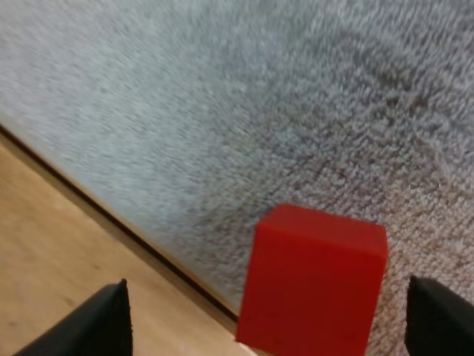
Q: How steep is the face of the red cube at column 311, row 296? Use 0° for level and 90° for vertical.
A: 2°
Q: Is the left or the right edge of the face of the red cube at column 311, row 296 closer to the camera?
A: Right
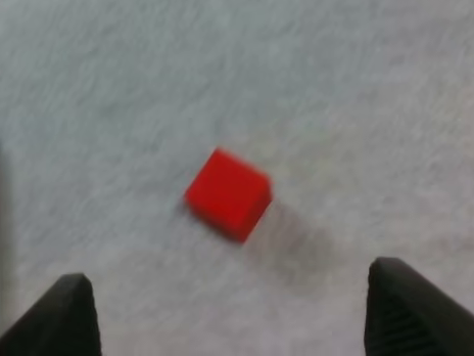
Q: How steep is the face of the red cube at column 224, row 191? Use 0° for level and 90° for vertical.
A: 4°
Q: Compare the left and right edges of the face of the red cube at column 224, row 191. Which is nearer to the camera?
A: Right
